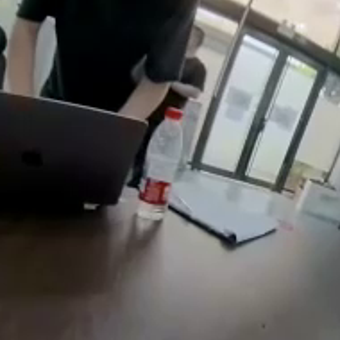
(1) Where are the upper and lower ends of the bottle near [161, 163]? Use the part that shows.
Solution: [177, 108] and [149, 219]
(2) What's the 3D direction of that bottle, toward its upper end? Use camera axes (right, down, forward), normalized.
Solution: [0.24, -0.96, -0.11]
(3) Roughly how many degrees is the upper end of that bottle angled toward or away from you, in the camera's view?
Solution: Toward by 6 deg
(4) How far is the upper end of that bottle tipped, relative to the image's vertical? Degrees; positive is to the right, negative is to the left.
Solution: 14
